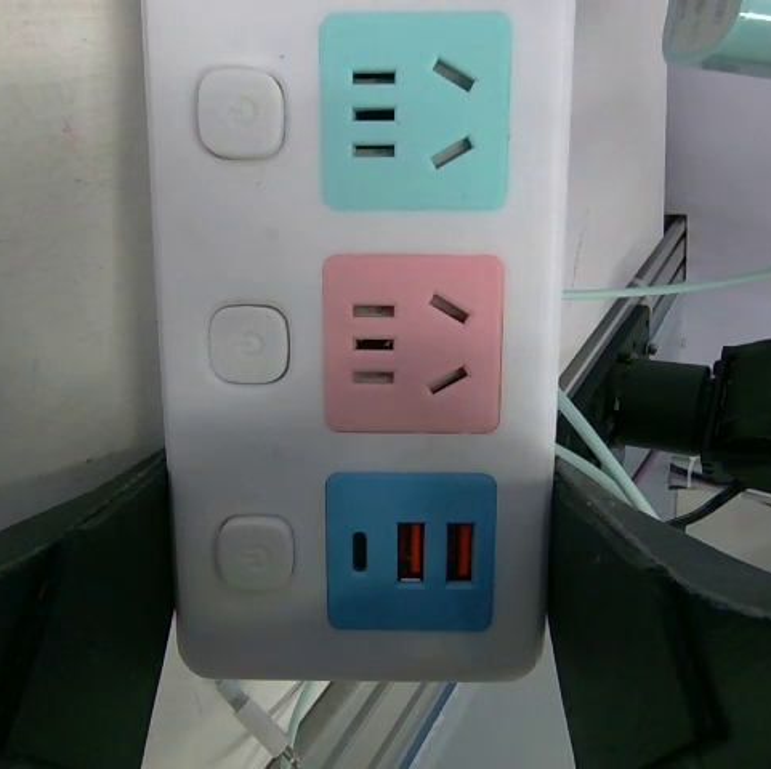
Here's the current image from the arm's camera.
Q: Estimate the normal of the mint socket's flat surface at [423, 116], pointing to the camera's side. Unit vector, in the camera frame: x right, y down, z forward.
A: x=-0.04, y=0.15, z=-0.99
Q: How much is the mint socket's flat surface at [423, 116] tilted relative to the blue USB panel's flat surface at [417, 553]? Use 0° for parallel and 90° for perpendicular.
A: 1 deg.
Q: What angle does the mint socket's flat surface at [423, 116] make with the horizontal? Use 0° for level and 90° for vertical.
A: 57 deg.
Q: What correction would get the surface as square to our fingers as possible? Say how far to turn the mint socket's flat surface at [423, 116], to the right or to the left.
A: Turn it right by 2 deg.
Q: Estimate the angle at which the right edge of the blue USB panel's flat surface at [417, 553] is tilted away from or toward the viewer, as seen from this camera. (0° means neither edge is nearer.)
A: Toward by 1 deg.
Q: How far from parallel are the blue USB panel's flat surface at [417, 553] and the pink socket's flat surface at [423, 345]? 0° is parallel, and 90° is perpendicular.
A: 1 deg.
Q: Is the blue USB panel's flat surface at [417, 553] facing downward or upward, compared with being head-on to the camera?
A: Down.
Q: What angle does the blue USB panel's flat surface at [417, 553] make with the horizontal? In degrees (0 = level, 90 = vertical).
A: 59 deg.
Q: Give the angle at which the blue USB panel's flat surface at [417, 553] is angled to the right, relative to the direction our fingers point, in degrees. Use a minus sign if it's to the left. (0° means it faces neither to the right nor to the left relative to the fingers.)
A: -3
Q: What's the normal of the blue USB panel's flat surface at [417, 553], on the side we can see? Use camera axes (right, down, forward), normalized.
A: x=-0.06, y=0.15, z=-0.99
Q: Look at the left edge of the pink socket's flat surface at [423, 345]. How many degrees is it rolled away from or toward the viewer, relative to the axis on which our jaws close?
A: Away by 1 deg.
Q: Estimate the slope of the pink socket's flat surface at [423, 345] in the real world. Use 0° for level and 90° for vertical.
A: 57 deg.
